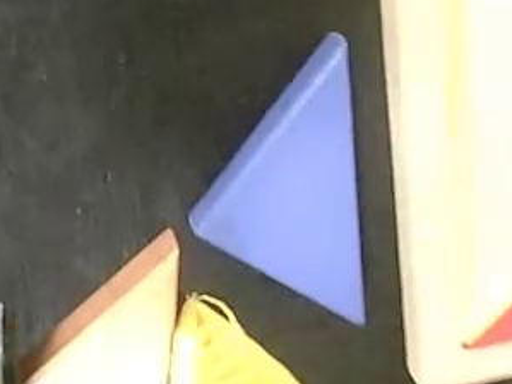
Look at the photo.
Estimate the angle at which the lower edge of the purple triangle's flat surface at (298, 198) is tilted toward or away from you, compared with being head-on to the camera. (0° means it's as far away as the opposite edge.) 26 degrees away from me.
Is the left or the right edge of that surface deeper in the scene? The right edge.
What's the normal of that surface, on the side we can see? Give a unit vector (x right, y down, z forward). [0.24, 0.41, -0.88]
